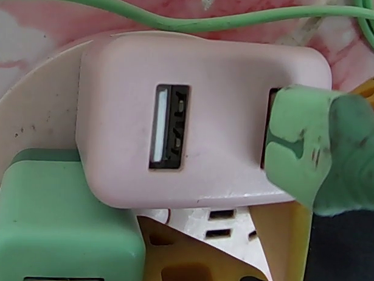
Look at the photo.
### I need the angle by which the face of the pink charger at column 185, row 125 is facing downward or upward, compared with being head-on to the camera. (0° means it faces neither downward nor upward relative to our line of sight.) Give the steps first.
Normal (right, down, forward): (0.26, 0.17, -0.95)
Result: 8° down.

